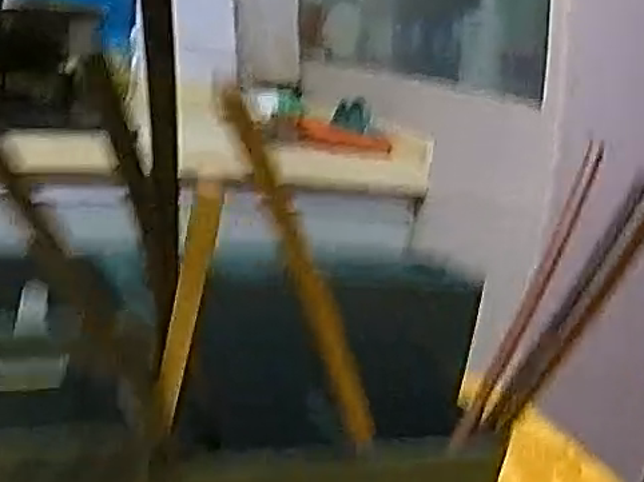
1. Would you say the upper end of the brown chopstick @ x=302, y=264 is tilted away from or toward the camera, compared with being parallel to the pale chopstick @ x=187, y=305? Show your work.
Ends: upper x=223, y=85; lower x=366, y=449
Axis, lower to upper (right, down, forward): [-0.25, -0.71, -0.66]
Other ends: upper x=211, y=179; lower x=160, y=430
Other axis, lower to upper: [0.27, -0.82, -0.50]
Result: toward the camera
